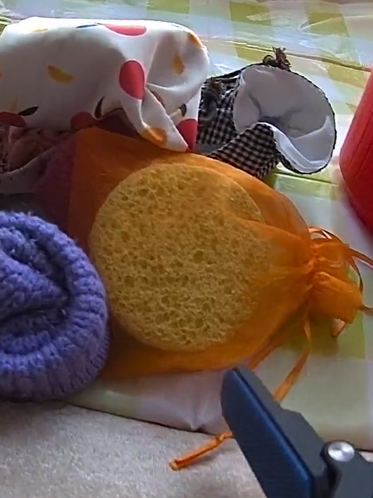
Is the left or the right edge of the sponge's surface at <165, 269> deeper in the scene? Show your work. Normal (right, down, forward): (0.31, -0.10, -0.94)
Result: Right
